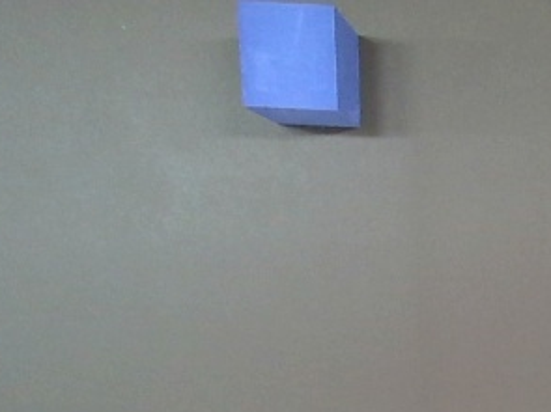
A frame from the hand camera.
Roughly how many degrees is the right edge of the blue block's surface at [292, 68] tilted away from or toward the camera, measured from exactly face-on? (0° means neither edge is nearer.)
17° toward
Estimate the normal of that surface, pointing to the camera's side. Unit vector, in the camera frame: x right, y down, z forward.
[-0.32, -0.03, -0.95]
